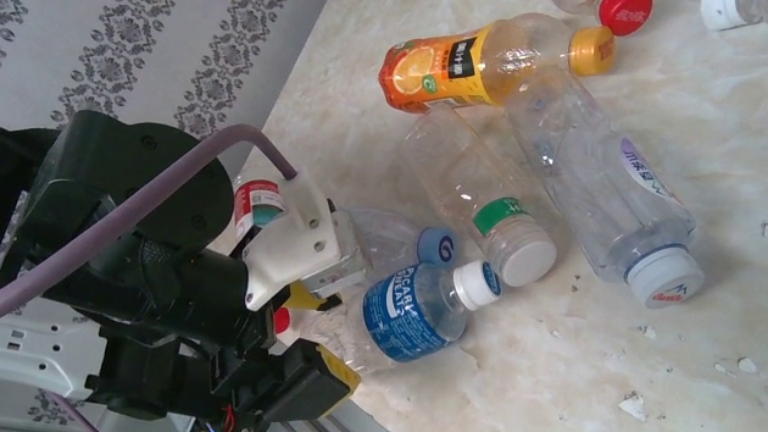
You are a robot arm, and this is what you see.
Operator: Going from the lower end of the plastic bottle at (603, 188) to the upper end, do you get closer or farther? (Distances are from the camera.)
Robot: farther
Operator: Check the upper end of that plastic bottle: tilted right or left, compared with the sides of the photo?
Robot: left
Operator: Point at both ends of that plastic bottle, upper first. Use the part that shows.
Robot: (529, 77) and (678, 303)
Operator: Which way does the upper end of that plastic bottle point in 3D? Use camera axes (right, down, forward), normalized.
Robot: (-0.16, -0.68, 0.72)
